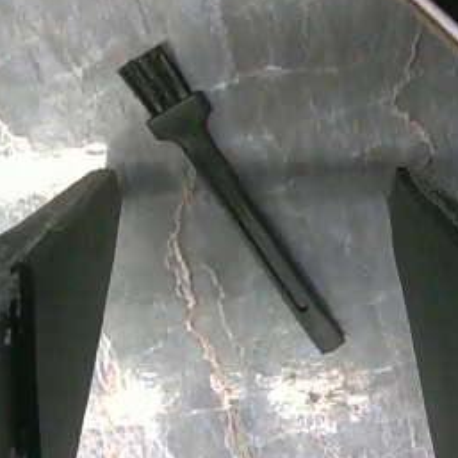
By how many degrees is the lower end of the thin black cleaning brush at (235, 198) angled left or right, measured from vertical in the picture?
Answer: 34° right
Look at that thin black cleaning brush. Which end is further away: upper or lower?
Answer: lower
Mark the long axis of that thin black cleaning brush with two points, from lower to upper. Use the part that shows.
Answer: (335, 348) and (139, 55)
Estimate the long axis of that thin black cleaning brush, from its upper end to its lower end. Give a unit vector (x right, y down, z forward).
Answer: (0.54, 0.78, 0.31)
